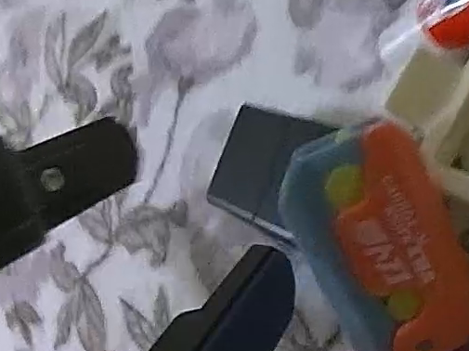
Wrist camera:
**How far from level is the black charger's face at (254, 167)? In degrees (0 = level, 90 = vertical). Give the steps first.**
Normal (right, down, forward): [-0.64, -0.25, -0.72]
Up: [-0.58, -0.25, -0.78]
Result: 5 degrees.

